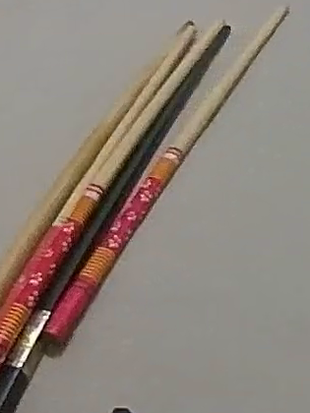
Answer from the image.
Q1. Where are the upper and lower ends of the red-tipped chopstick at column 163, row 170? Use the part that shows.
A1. column 287, row 7 and column 48, row 339

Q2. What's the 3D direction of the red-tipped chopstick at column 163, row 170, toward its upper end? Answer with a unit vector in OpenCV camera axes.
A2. [0.42, -0.62, 0.66]

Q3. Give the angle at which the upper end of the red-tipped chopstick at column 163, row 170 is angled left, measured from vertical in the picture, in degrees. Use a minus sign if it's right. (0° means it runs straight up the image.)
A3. -36

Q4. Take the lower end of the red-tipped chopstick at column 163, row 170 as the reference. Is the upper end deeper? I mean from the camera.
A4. yes

